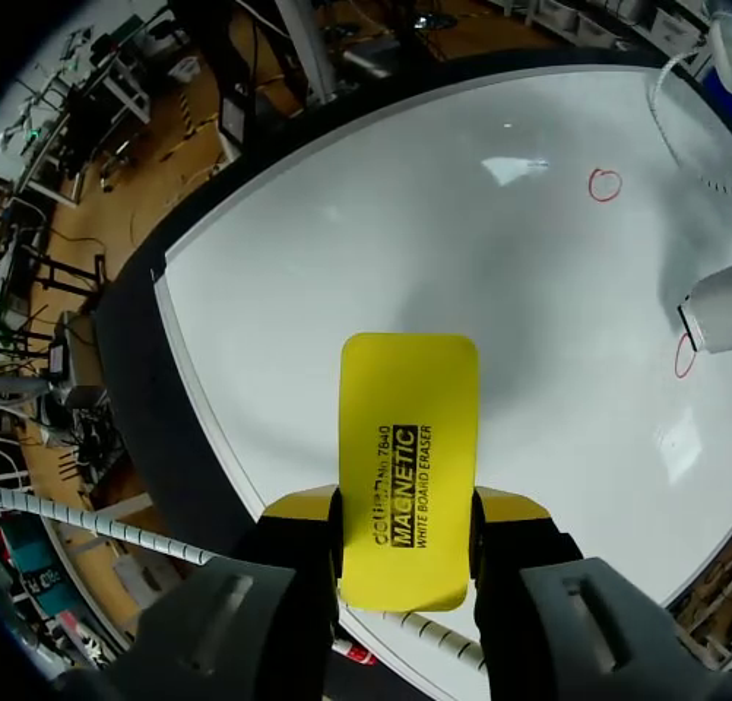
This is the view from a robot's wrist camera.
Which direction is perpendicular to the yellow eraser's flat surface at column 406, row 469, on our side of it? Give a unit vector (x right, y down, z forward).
x=-0.16, y=-0.19, z=-0.97

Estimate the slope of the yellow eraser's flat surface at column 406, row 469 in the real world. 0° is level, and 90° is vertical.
7°.

